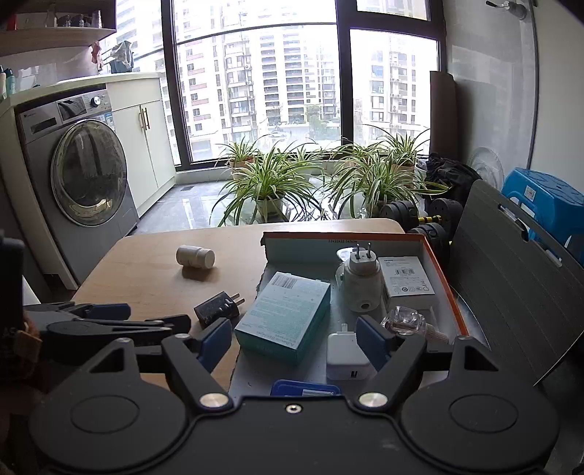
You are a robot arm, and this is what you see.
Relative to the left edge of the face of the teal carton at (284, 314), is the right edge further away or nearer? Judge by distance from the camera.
Nearer
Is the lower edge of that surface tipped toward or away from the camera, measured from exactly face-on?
Toward the camera
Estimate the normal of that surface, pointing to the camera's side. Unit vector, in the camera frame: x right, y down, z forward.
[-0.09, -0.85, -0.53]
